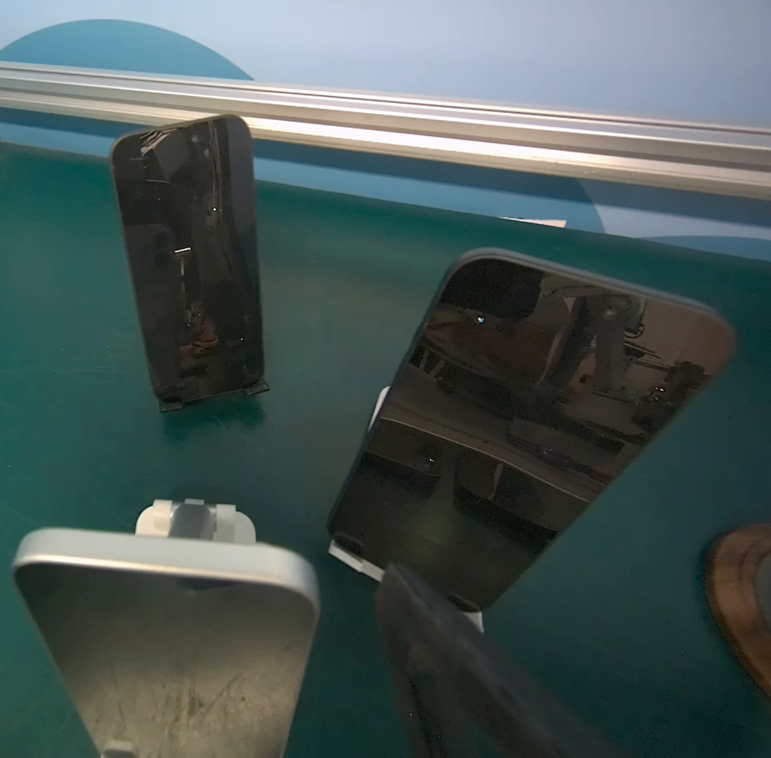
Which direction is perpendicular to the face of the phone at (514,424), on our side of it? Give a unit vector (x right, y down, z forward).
x=-0.08, y=0.50, z=-0.86

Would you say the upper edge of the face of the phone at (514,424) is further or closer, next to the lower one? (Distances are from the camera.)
closer

